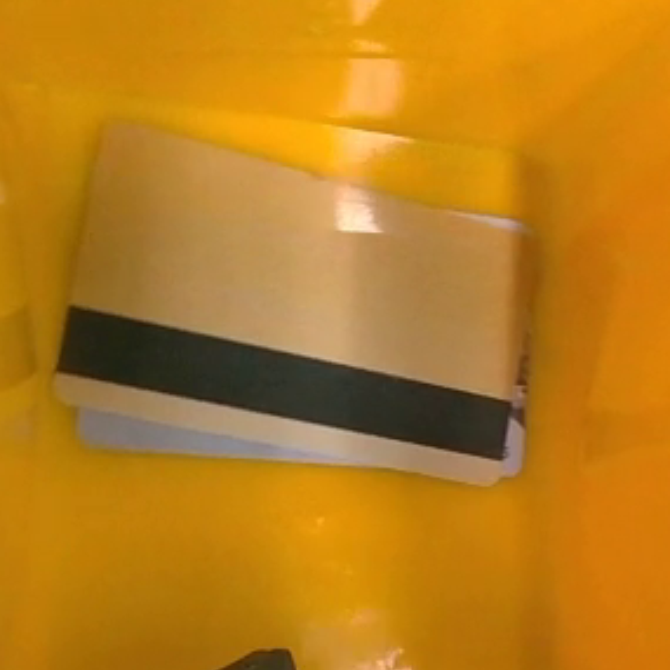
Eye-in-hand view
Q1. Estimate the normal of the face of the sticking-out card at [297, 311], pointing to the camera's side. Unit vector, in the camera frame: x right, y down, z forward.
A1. (0.14, -0.21, -0.97)

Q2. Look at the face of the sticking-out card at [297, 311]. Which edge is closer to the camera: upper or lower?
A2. lower

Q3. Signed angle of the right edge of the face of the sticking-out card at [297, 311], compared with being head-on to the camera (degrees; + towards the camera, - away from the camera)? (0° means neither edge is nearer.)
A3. -7

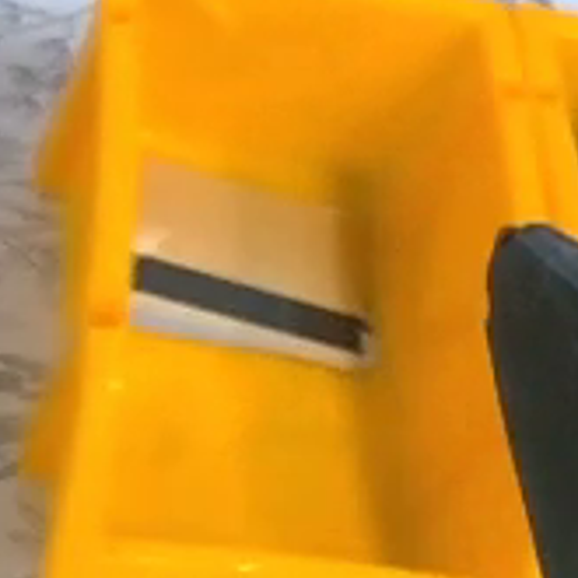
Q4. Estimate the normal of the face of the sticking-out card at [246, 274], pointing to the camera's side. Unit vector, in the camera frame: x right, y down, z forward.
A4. (0.36, -0.50, -0.79)

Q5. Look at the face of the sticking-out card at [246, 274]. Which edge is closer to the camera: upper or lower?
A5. lower

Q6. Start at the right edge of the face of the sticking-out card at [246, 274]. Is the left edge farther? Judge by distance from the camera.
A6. no

